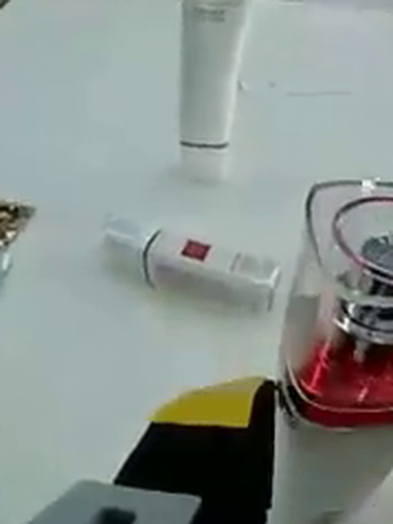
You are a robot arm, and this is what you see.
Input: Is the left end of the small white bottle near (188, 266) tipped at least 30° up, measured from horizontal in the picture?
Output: No
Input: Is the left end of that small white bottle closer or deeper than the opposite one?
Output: Deeper
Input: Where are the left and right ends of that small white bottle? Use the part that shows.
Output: (102, 237) and (275, 292)
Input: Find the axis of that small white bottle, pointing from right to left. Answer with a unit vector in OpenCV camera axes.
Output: x=-0.92, y=-0.27, z=0.27
